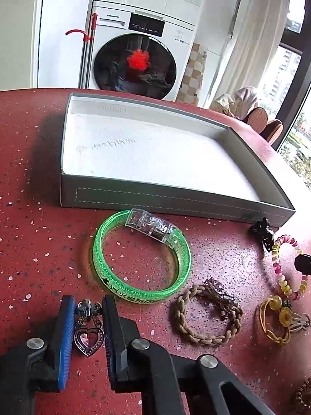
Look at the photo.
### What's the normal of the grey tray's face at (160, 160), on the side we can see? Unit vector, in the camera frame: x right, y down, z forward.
x=0.33, y=-0.68, z=-0.66

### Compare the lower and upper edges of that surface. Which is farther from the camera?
The upper edge

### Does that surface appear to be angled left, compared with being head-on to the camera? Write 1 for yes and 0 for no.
0

